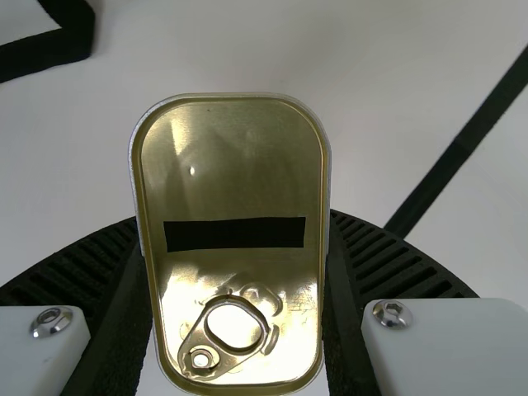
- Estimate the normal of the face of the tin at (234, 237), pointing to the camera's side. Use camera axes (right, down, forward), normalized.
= (0.02, 0.16, -0.99)
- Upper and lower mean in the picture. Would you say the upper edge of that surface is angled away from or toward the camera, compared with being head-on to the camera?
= Toward
